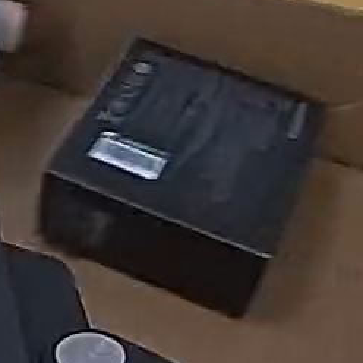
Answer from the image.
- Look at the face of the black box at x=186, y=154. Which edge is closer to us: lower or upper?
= Lower
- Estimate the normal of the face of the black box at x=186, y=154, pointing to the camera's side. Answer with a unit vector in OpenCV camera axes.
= [0.17, -0.66, -0.73]
